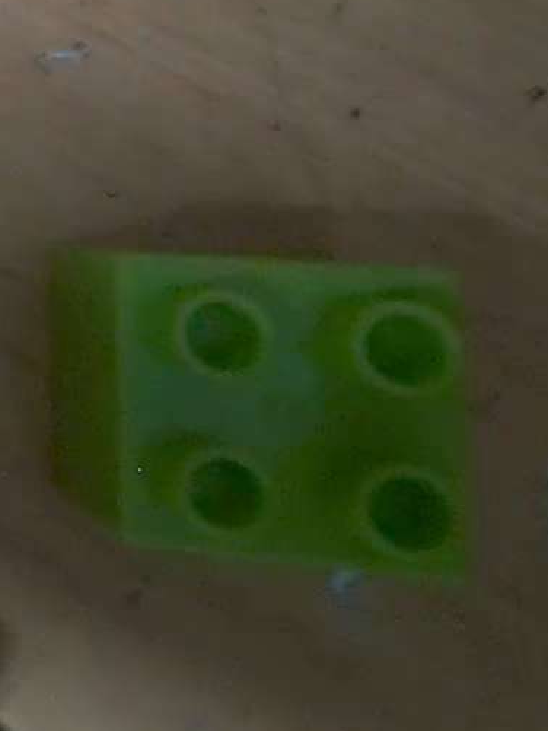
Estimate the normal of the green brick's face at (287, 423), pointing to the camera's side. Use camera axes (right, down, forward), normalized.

x=0.44, y=0.08, z=-0.90

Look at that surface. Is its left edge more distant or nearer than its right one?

nearer

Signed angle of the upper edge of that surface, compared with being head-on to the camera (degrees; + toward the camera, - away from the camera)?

8

